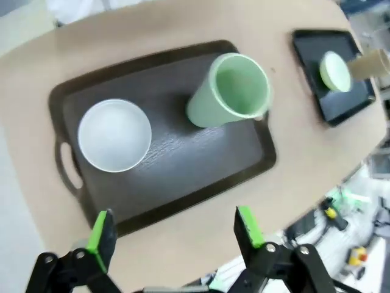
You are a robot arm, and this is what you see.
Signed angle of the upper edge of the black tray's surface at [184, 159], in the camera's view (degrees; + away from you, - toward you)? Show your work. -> Normal (right, down, forward): x=0.28, y=-0.08, z=-0.95
Result: 2
